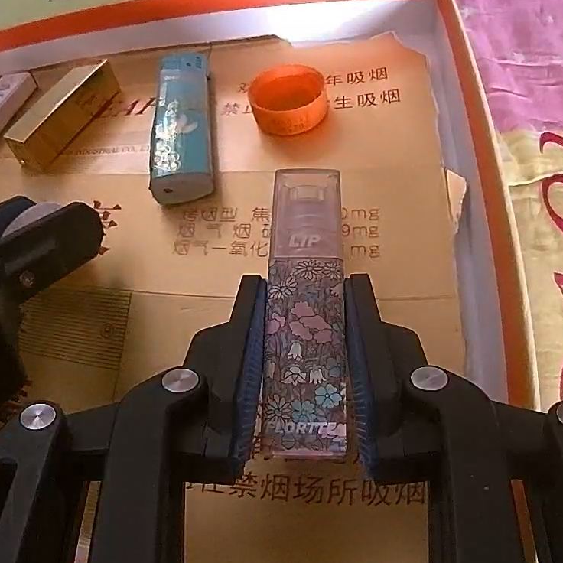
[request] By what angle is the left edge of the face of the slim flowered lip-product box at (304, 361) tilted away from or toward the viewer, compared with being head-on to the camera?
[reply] away from the viewer by 5°
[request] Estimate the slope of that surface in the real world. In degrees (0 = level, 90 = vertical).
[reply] 5°
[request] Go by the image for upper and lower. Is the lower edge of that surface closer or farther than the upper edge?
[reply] closer
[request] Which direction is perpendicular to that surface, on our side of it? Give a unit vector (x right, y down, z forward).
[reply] (-0.12, -0.37, -0.92)
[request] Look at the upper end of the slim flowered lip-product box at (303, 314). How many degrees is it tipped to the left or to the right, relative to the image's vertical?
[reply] to the left by 1°
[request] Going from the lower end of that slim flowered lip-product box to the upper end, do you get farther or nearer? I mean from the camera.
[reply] farther
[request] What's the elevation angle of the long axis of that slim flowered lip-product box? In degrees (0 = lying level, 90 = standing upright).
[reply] 3°
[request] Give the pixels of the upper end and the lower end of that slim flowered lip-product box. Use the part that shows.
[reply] (302, 168) and (305, 458)
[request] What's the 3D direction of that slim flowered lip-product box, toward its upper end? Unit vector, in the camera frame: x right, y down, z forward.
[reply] (0.01, -0.92, 0.40)
